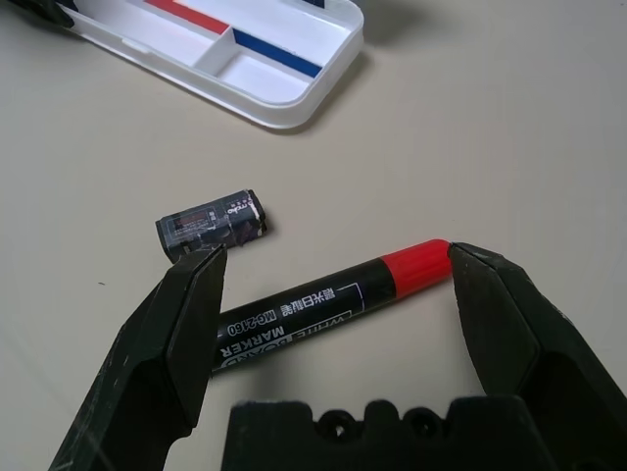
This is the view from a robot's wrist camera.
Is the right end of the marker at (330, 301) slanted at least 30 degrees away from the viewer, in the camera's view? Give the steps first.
Ends: right (453, 253); left (207, 349)
Axis, left to right (right, down, forward): [0.92, -0.31, 0.26]
Result: nope
